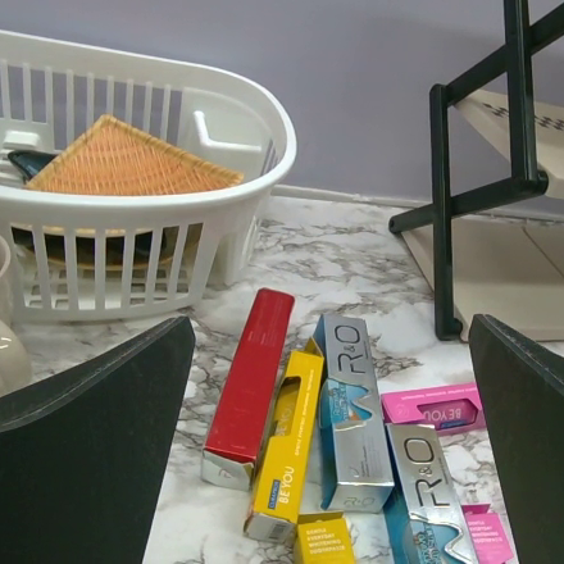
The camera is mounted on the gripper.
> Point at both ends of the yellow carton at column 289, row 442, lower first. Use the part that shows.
column 268, row 541 and column 308, row 353
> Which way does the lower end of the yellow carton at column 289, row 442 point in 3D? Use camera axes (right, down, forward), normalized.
(-0.19, 0.60, -0.78)
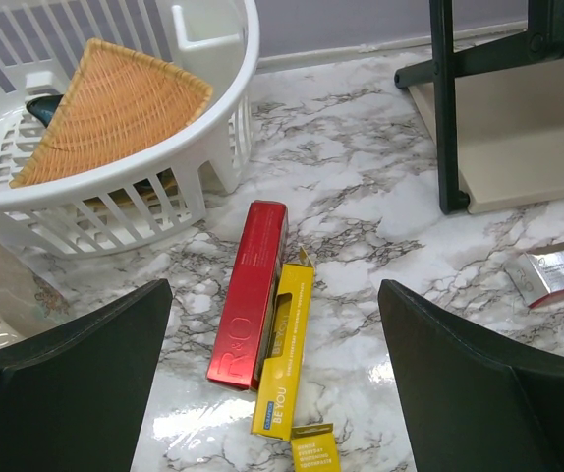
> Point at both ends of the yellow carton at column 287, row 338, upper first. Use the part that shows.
column 302, row 250 and column 269, row 437
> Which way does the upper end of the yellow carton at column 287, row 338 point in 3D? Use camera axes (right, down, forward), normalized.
(0.18, -0.87, 0.45)
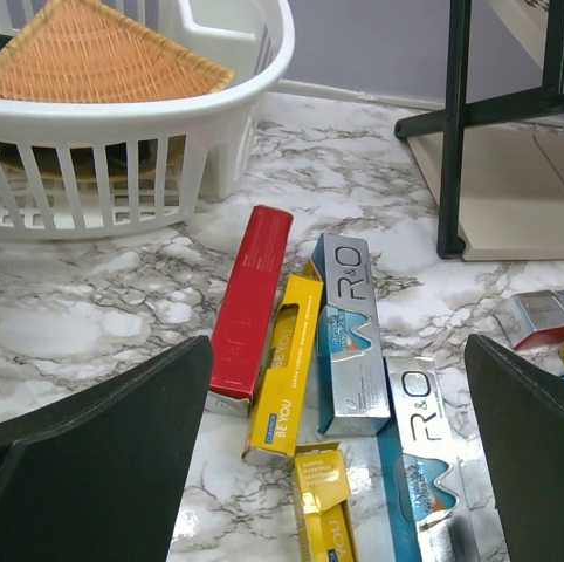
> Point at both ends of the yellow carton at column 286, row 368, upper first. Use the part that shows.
column 305, row 277 and column 266, row 466
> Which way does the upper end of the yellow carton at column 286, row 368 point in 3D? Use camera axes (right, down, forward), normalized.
(0.19, -0.76, 0.62)
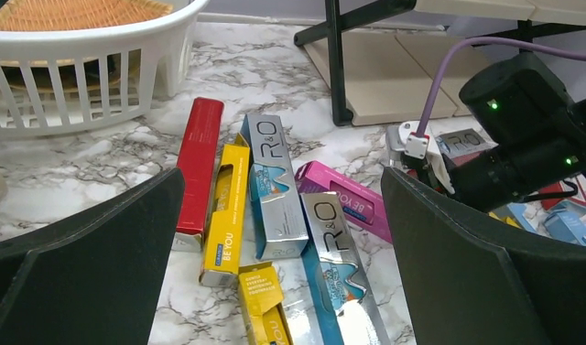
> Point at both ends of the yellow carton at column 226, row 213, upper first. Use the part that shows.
column 237, row 145 and column 215, row 286
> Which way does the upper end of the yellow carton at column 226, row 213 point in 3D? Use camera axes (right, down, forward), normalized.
(0.00, -0.77, 0.64)
